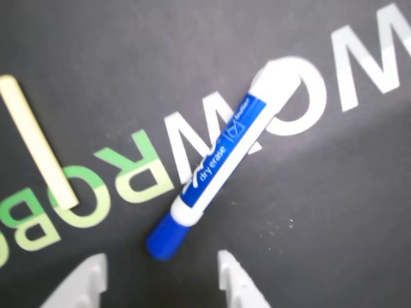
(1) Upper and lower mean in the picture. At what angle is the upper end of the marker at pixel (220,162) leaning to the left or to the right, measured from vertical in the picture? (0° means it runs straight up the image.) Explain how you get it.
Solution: Ends: upper (290,66); lower (152,256)
Result: 36 degrees to the right.
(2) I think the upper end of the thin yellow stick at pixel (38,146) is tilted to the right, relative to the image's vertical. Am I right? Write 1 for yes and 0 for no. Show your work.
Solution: Ends: upper (3,75); lower (71,207)
Result: 0
